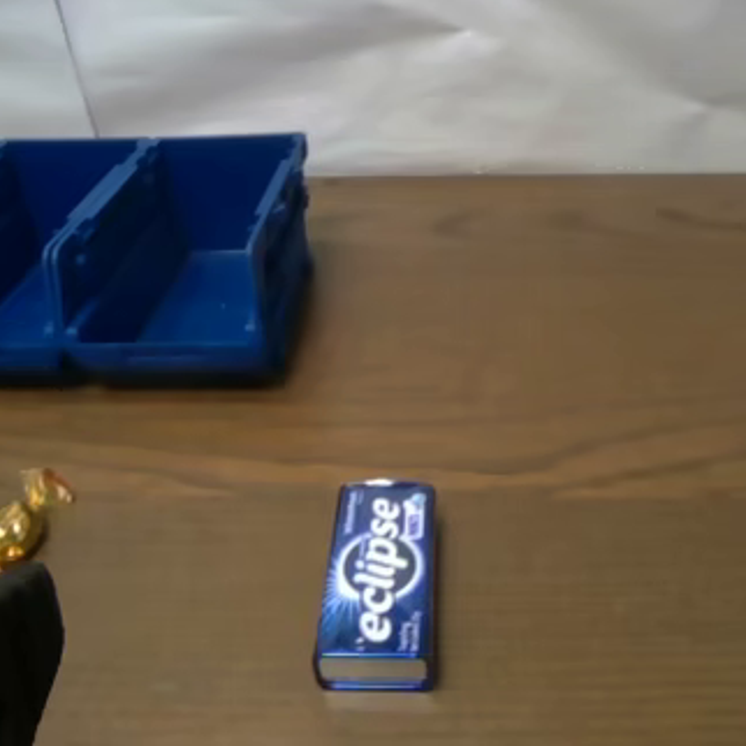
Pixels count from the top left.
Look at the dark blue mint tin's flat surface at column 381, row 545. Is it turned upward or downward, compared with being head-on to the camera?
up
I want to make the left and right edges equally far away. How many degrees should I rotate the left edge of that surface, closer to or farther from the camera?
turn it 4° closer to the camera
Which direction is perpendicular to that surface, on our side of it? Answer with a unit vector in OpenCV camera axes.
[-0.06, -0.77, -0.64]
